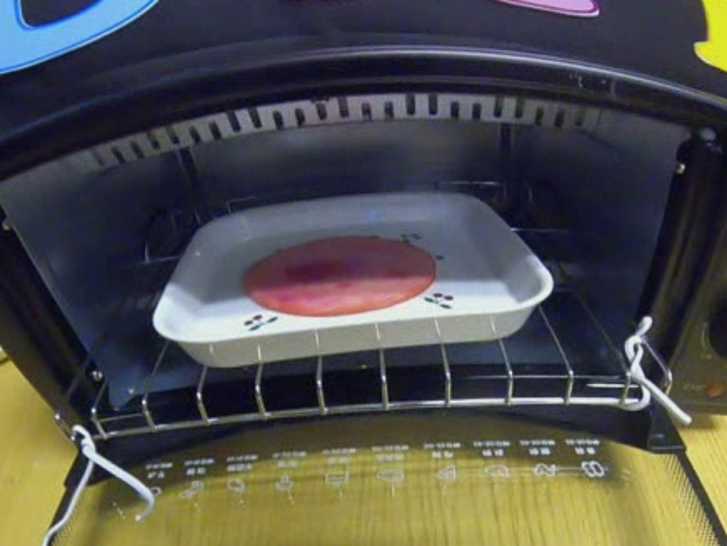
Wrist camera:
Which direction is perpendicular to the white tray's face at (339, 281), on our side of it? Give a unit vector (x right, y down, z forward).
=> [-0.08, -0.85, -0.53]
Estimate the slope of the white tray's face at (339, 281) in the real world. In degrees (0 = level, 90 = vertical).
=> 2°.
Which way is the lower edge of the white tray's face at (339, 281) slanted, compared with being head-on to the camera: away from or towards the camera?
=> Towards.
